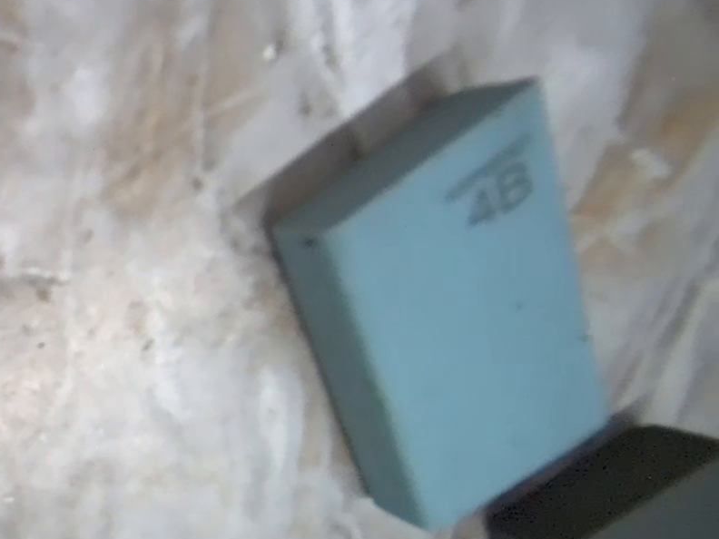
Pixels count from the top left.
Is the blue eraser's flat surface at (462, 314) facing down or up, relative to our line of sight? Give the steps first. Normal (right, down, forward): (0.69, 0.13, -0.72)
Result: down
